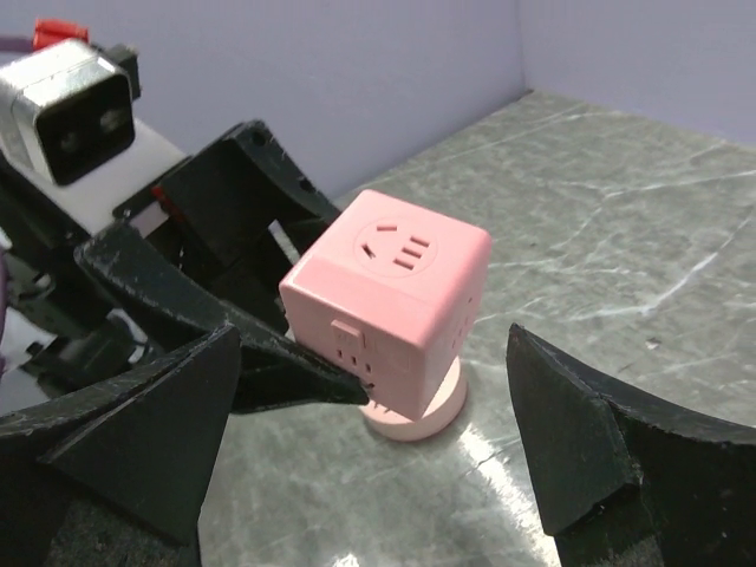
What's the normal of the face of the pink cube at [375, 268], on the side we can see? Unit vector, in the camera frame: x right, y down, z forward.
[-0.05, -0.63, -0.78]
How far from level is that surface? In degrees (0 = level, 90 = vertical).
19 degrees.
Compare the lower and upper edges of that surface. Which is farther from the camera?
The upper edge.
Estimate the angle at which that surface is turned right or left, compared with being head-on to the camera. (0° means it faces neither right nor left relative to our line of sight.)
Left by 4 degrees.
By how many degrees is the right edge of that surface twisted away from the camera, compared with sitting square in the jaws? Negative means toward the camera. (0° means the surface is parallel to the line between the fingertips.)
-2
